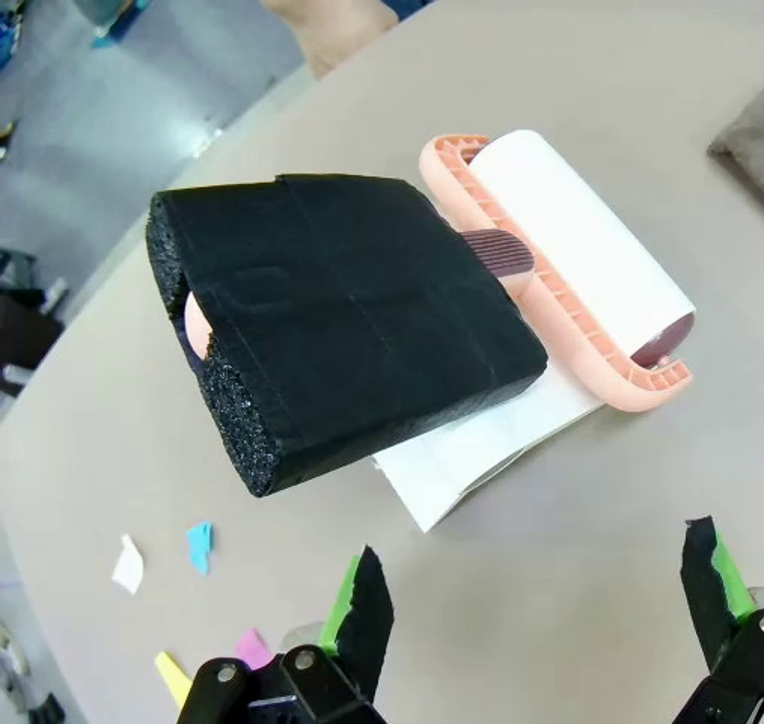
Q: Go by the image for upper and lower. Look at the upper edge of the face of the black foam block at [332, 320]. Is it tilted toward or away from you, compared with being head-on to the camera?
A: Away from me.
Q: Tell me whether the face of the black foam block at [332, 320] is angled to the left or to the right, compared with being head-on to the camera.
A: To the right.
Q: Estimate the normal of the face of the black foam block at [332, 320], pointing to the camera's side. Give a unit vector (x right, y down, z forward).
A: (0.37, -0.54, -0.75)
